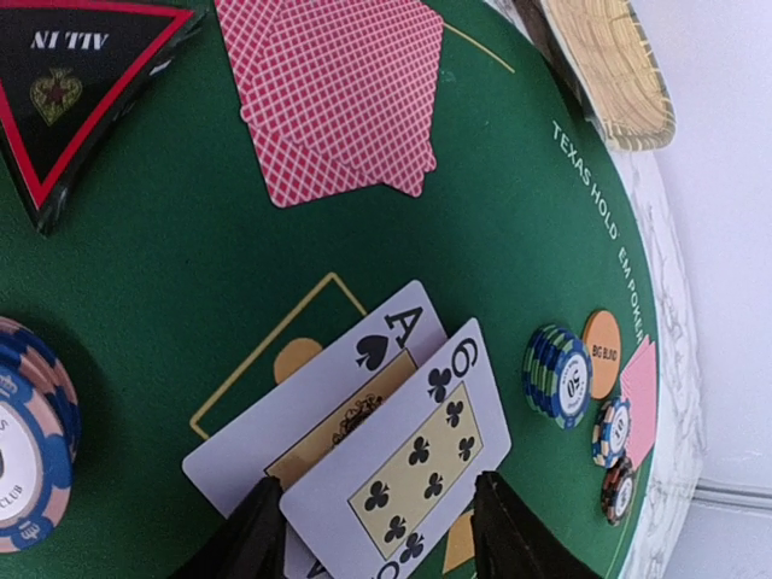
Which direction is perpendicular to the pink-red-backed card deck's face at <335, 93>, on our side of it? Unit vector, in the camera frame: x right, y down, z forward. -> x=0.60, y=-0.06, z=-0.80
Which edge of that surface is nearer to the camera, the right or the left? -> The left edge.
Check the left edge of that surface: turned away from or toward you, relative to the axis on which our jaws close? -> Toward me.
